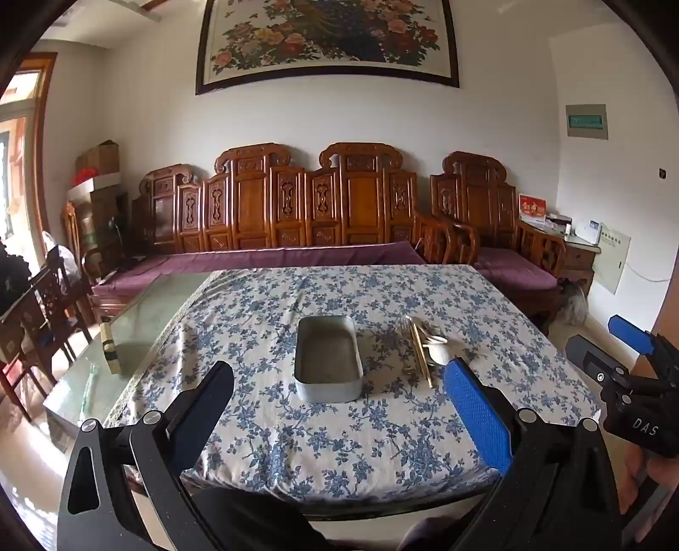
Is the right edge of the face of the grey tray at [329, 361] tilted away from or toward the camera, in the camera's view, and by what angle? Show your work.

Normal (right, down, forward): (0.00, -0.90, -0.43)
Result: toward by 2°

